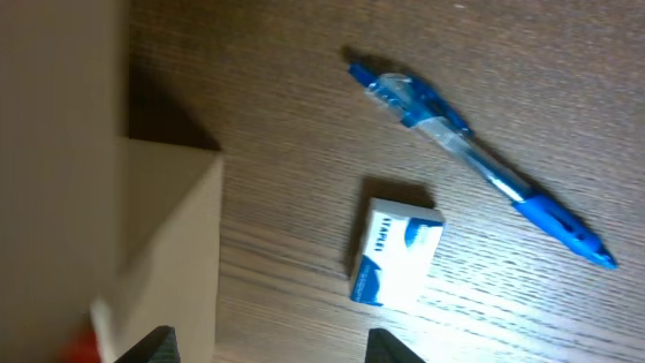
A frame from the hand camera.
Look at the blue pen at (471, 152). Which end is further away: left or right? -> right
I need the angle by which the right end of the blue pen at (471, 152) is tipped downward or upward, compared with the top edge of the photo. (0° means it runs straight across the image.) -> 40° down
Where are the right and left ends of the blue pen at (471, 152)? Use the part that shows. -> (613, 269) and (357, 57)
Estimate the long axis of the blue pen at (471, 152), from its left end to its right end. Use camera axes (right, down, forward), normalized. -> [0.78, 0.60, 0.18]
